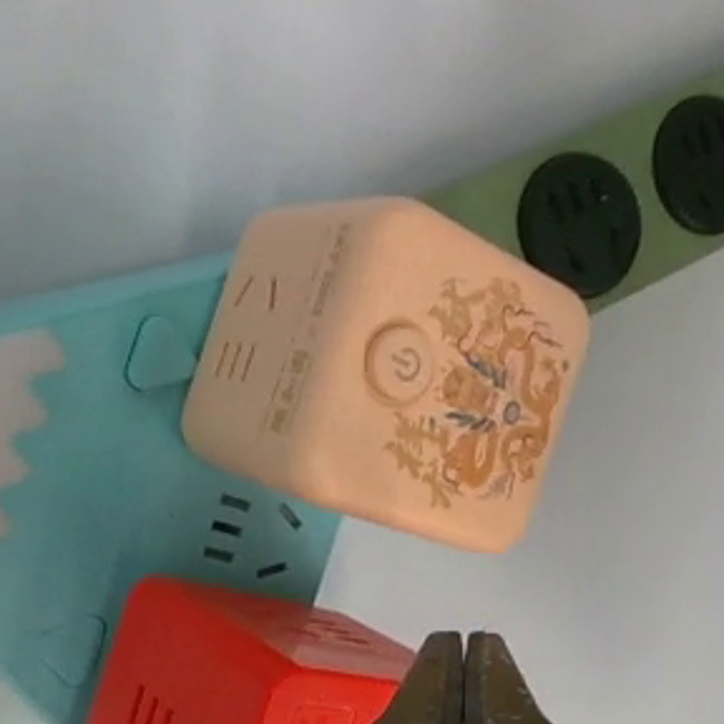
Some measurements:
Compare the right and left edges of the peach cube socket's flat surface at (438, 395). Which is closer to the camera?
the left edge

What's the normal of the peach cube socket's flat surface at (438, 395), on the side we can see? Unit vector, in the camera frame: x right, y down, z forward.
(0.52, 0.07, -0.85)

